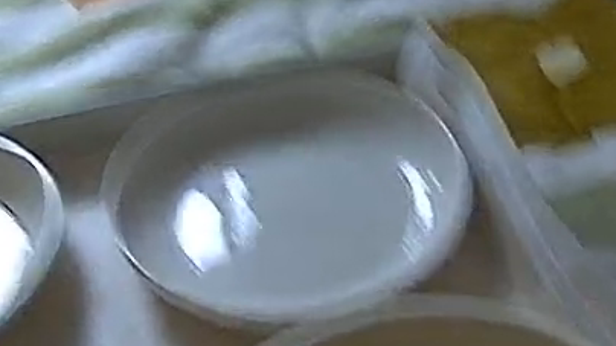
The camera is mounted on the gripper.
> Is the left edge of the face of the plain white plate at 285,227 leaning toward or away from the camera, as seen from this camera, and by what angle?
Away by 7°
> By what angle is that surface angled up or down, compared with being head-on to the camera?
Up by 44°
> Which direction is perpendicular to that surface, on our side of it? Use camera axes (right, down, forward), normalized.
(-0.08, -0.73, -0.68)
